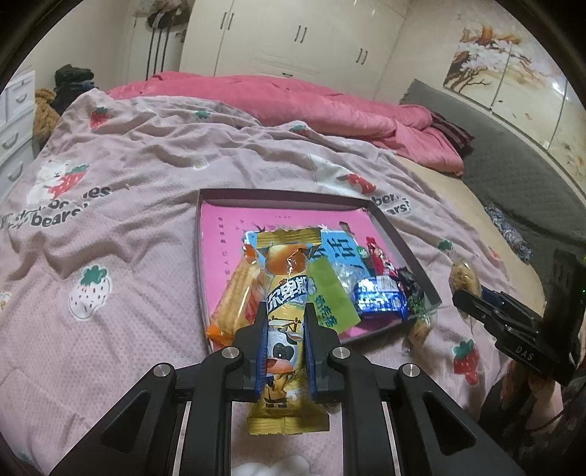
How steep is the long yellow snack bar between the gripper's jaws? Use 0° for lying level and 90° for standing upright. 5 degrees
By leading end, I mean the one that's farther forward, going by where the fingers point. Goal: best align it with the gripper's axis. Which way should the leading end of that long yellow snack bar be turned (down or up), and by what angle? turn it down by 39 degrees
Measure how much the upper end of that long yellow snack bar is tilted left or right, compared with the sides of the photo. 0 degrees
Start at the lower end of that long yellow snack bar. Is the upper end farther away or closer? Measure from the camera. farther away
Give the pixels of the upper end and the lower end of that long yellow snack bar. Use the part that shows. <286, 227> and <285, 436>
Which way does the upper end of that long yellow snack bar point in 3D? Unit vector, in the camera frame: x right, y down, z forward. [-0.01, -0.78, 0.62]
